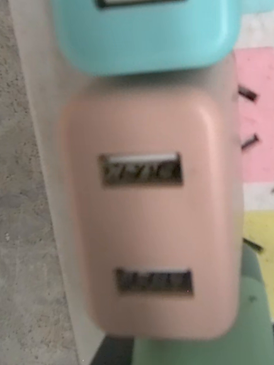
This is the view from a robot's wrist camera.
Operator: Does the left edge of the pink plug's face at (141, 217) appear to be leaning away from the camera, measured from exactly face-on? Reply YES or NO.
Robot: YES
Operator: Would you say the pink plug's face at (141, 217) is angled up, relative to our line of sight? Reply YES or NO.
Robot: NO
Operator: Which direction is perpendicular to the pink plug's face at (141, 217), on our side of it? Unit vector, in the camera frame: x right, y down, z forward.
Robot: (-0.21, 0.45, -0.87)
